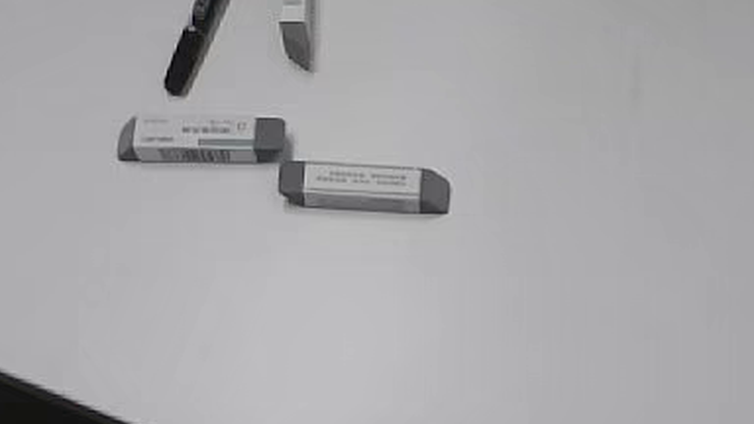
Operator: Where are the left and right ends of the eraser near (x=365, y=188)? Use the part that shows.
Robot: (x=279, y=182) and (x=449, y=194)
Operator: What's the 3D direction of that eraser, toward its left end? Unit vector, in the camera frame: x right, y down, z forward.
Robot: (-0.99, -0.05, 0.09)
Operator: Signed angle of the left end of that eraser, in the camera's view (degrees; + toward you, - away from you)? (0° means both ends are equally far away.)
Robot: -6
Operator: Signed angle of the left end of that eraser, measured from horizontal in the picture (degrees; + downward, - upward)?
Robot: -4
